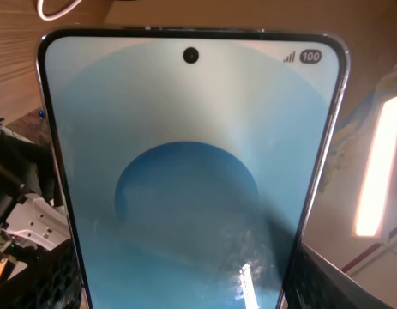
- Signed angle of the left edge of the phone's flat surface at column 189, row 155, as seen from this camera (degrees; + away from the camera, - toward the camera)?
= -1
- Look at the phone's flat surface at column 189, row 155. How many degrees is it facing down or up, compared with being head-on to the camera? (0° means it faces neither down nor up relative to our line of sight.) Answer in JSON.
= {"direction": "down", "degrees": 23}
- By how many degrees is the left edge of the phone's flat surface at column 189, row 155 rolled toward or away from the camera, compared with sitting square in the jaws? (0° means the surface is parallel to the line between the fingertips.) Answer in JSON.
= {"direction": "none", "degrees": 0}
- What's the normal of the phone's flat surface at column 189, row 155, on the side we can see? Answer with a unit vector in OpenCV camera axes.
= x=0.05, y=0.38, z=-0.92
